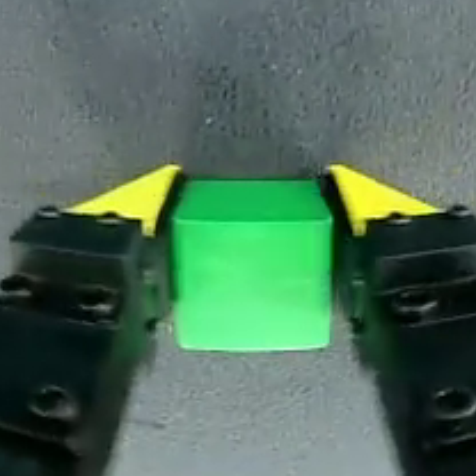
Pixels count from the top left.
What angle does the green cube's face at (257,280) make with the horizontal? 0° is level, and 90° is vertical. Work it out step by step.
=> Normal (right, down, forward): x=0.01, y=0.40, z=-0.92
Up: x=-0.03, y=0.38, z=-0.93
Result: 3°
